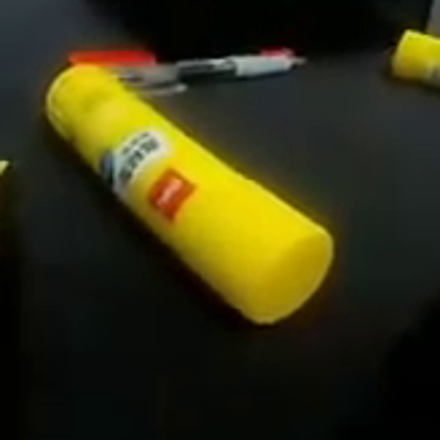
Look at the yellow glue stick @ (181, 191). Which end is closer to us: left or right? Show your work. Ends: right (309, 297); left (62, 73)
Axis, left to right (right, down, forward): (0.60, 0.54, -0.59)
Result: Right.
